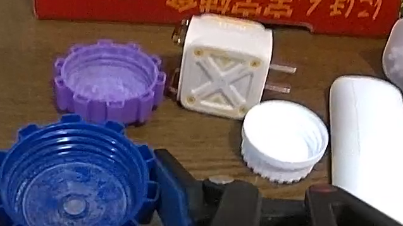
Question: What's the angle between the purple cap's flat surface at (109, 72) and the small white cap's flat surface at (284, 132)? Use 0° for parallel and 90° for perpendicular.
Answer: 9°

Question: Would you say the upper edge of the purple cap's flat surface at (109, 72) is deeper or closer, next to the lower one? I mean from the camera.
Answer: deeper

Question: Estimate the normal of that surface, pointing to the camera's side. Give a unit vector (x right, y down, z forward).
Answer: [0.12, -0.61, -0.79]

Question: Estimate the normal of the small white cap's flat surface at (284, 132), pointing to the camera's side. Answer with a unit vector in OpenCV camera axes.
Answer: [0.20, -0.69, -0.69]

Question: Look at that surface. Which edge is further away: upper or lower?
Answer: upper

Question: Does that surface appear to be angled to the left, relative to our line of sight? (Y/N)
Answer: N

